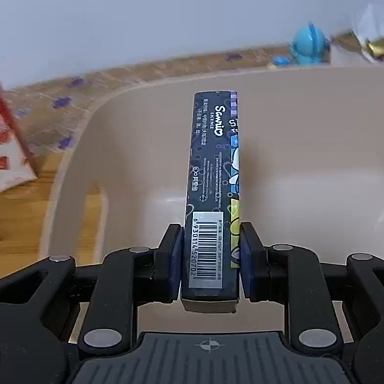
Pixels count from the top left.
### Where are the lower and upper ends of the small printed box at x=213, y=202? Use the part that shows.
x=210, y=312 and x=215, y=90

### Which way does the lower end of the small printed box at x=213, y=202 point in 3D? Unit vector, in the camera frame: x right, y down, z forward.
x=-0.05, y=0.85, z=-0.53

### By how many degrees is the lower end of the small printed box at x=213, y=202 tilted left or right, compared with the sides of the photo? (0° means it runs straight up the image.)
1° left

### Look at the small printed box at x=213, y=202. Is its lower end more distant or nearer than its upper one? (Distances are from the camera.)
Nearer

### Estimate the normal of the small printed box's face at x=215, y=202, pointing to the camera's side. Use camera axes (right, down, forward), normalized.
x=-0.10, y=-0.53, z=-0.84

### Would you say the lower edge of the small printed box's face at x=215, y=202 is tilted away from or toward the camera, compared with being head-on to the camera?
Toward

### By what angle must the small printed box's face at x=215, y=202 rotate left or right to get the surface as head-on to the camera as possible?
Turn it 3° right

